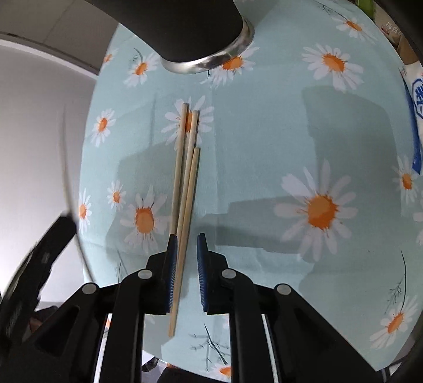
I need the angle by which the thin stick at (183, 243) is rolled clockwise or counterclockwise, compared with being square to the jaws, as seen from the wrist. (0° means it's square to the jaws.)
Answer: 8 degrees clockwise.
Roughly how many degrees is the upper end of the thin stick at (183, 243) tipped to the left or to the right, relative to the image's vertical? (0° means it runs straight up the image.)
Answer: 8 degrees to the right.
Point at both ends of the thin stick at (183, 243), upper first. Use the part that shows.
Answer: (196, 147) and (170, 337)
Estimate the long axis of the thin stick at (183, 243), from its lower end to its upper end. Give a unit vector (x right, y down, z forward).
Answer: x=0.13, y=-0.99, z=0.01
